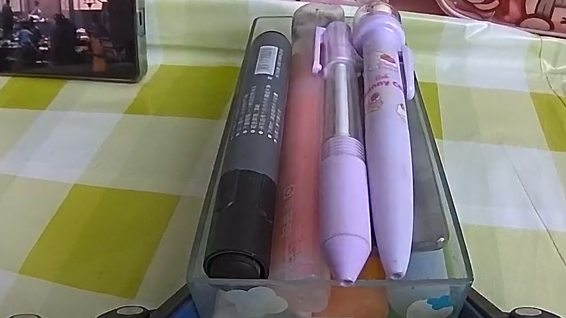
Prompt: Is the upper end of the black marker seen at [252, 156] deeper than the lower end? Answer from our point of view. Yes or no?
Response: yes

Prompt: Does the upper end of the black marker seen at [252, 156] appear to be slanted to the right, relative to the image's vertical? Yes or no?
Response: yes

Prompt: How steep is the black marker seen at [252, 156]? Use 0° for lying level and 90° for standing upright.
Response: 1°

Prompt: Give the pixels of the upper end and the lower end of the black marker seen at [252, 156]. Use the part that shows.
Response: [273, 31] and [235, 281]

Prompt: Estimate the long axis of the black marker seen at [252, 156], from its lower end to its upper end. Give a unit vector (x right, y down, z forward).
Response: x=0.05, y=-0.66, z=0.75

